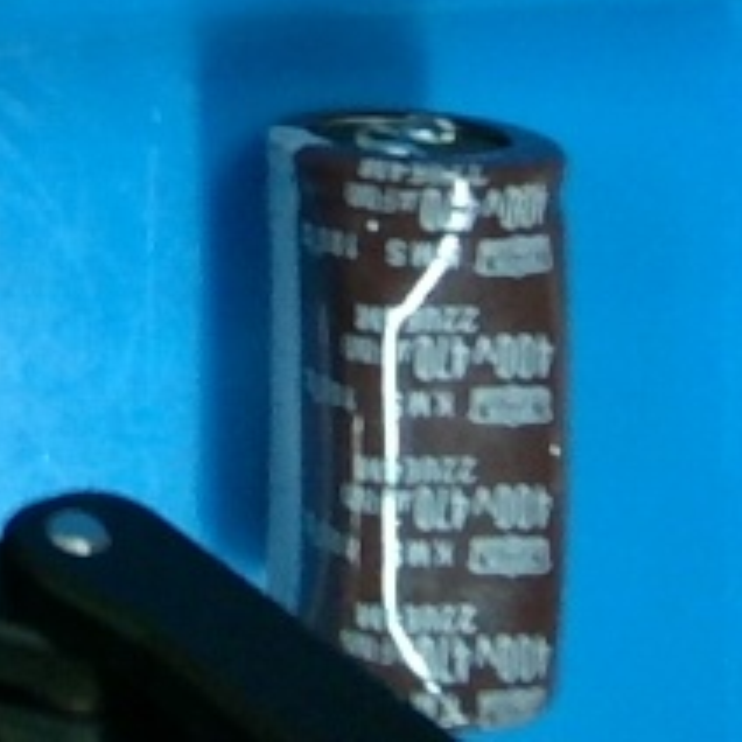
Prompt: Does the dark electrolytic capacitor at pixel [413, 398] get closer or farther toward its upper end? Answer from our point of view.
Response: Closer.

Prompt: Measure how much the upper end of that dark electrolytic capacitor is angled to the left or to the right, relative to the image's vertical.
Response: Left by 4 degrees.

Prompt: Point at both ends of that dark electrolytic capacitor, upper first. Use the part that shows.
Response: [394, 112] and [435, 723]

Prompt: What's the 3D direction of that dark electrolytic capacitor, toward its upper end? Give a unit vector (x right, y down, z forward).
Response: (0.00, -0.94, -0.33)

